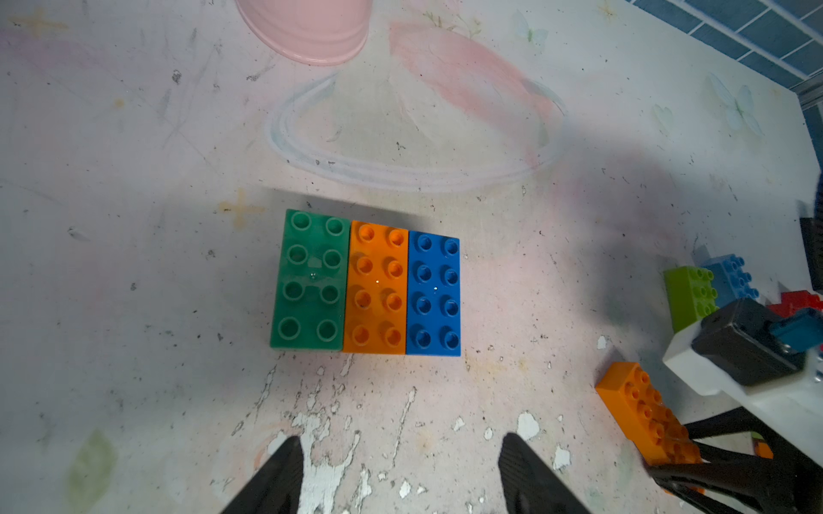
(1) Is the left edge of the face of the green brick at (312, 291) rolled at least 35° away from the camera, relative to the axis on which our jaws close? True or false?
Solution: False.
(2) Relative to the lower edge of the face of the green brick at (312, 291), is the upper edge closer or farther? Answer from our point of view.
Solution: Farther.
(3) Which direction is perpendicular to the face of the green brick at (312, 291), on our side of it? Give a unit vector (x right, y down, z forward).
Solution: x=0.35, y=-0.32, z=-0.88
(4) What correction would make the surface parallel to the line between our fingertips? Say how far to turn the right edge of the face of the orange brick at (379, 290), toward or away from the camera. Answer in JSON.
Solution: {"turn": "toward", "degrees": 19}
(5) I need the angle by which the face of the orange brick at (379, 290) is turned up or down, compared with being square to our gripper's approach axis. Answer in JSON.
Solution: {"direction": "up", "degrees": 40}
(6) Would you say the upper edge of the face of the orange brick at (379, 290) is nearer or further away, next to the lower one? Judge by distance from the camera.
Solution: Further away.
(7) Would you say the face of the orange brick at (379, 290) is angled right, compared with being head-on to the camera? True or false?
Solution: True.
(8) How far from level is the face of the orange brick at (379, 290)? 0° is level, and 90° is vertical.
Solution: 1°.
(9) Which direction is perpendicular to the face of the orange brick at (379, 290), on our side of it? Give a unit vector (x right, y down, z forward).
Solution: x=0.35, y=-0.27, z=-0.90
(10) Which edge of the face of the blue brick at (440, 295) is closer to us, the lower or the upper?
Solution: The lower edge.
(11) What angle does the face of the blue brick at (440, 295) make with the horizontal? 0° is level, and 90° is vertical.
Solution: 0°.
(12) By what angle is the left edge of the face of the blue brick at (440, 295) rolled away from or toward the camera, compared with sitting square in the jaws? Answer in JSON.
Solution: {"direction": "toward", "degrees": 18}
